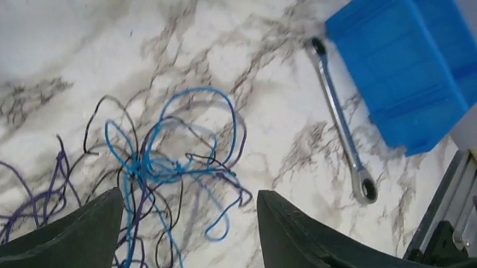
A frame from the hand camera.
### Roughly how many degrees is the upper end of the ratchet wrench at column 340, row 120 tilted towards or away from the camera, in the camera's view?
8° away

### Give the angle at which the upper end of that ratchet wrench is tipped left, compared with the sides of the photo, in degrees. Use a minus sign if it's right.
19

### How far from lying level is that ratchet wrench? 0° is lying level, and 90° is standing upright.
0°

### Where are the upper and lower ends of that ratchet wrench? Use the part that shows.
column 311, row 38 and column 369, row 203

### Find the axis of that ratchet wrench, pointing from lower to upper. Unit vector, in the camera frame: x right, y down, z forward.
[-0.29, -0.94, 0.18]

